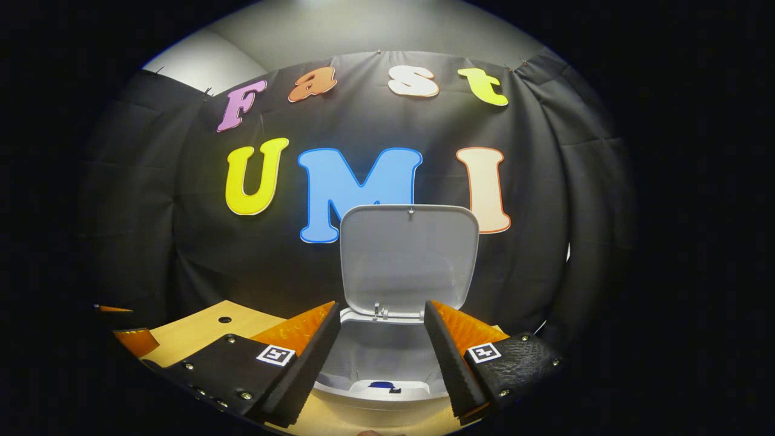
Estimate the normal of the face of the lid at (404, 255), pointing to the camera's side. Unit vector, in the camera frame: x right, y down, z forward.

[-0.06, 0.15, -0.99]

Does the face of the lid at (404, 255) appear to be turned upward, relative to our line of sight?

No.

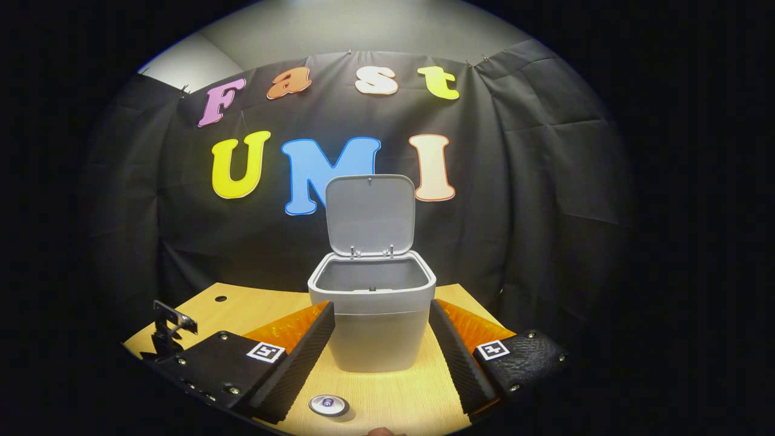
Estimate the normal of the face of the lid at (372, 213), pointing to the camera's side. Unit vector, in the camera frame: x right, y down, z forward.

[0.13, 0.24, -0.96]

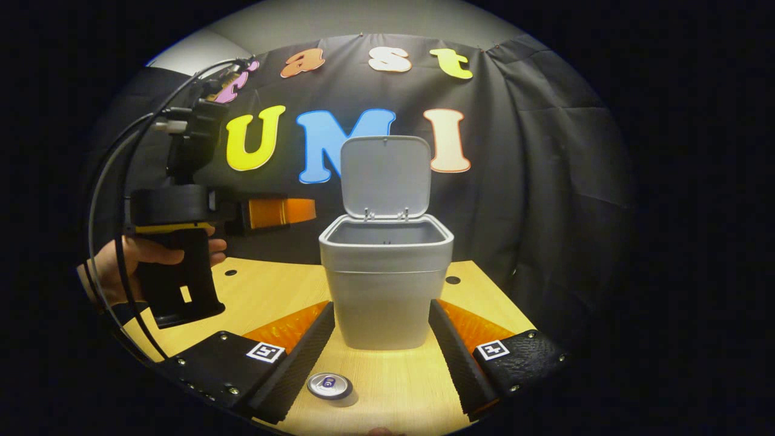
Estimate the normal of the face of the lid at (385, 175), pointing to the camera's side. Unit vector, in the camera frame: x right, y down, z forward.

[0.05, 0.35, -0.94]

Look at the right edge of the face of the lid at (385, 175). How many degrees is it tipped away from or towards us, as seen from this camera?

2° away from us.

